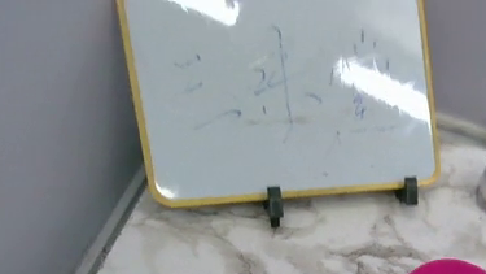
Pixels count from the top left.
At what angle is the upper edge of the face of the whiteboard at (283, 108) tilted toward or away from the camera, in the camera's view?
17 degrees away
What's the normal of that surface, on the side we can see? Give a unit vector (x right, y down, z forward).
x=0.04, y=-0.24, z=-0.97
